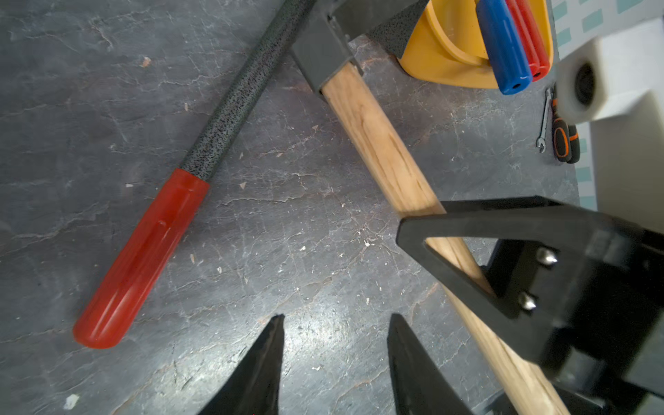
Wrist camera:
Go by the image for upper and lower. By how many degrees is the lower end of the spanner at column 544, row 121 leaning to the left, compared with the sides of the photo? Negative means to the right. 10
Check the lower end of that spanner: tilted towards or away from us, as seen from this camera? towards
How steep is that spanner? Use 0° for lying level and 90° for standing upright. 0°
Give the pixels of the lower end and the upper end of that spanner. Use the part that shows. column 539, row 153 and column 550, row 86
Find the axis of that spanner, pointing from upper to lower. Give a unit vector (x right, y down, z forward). x=-0.40, y=0.88, z=-0.26
